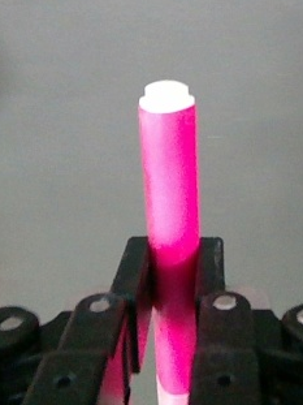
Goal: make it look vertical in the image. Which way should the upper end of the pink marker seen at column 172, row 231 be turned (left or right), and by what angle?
turn it right by 2 deg

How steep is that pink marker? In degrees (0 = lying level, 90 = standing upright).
2 deg

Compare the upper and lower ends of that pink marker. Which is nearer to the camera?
the upper end

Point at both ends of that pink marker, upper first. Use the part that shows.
column 166, row 81 and column 178, row 404

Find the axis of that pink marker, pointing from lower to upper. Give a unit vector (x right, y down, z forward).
x=-0.05, y=-0.87, z=-0.48

